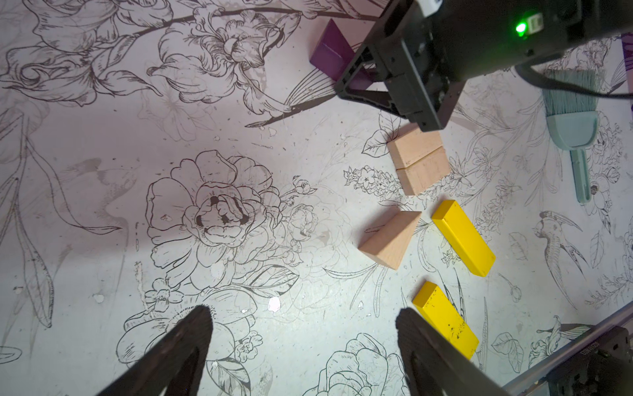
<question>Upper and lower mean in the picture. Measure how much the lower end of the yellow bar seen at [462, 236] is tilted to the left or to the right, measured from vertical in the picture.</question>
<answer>36 degrees to the right</answer>
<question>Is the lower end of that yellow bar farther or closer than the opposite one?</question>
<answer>Farther</answer>
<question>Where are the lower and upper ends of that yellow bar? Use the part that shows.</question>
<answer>[490, 274] and [439, 203]</answer>
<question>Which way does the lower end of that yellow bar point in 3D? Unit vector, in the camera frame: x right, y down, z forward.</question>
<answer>(0.66, 0.72, 0.22)</answer>
